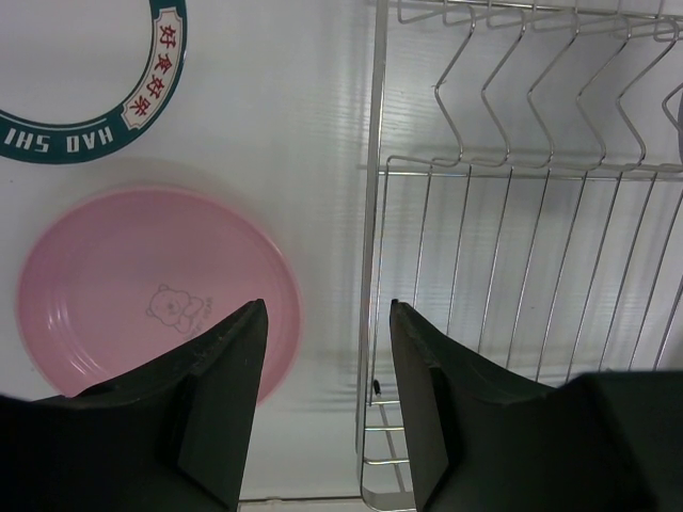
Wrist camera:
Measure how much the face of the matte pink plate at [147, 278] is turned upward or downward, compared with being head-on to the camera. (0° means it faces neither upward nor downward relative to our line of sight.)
Down by 23°.
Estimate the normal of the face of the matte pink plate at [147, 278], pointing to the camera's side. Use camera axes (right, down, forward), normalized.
[0.14, 0.33, -0.93]
